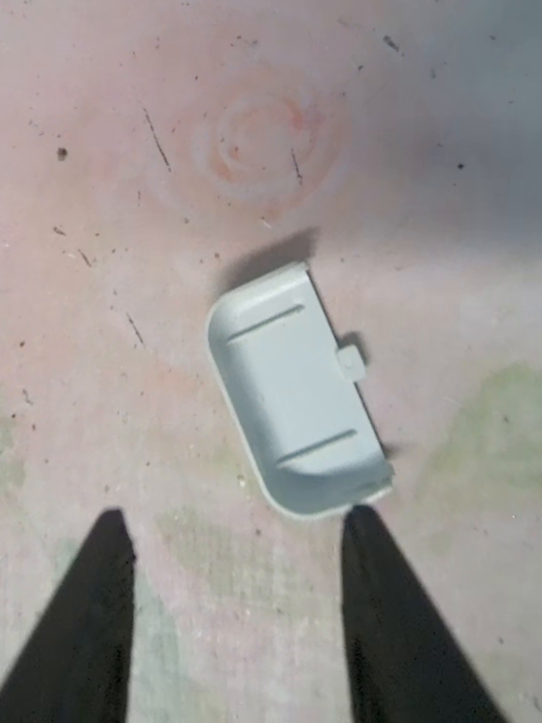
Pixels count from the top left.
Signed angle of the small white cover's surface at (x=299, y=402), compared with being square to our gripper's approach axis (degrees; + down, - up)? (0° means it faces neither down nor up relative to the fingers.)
-28
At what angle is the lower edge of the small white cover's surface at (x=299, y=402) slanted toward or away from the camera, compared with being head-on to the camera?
away from the camera by 18 deg
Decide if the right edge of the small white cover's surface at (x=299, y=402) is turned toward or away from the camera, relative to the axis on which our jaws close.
toward the camera
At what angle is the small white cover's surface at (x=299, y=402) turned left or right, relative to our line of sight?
left by 5 deg
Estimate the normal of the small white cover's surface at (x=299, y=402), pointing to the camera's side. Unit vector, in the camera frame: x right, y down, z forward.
(-0.12, 0.25, -0.96)
